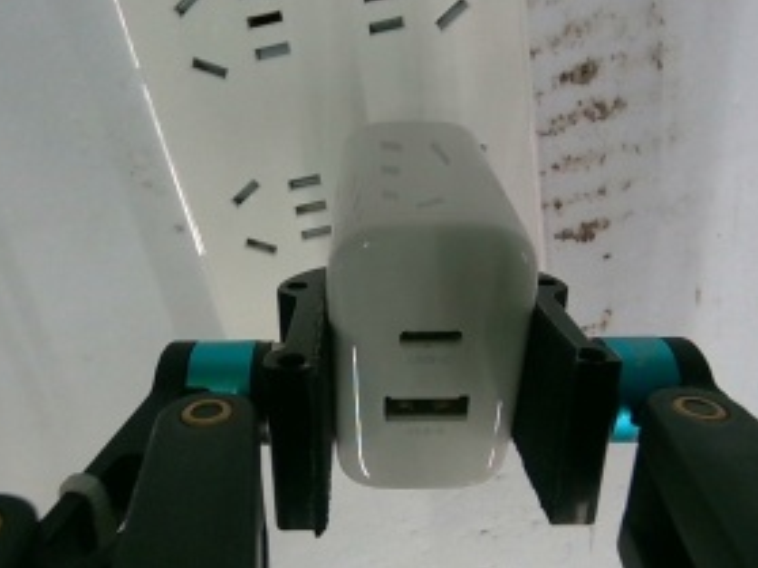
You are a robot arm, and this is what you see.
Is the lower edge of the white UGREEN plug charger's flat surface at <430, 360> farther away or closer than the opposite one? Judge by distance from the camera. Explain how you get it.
Normal (right, down, forward): x=0.06, y=0.35, z=-0.93
Result: Farther away.

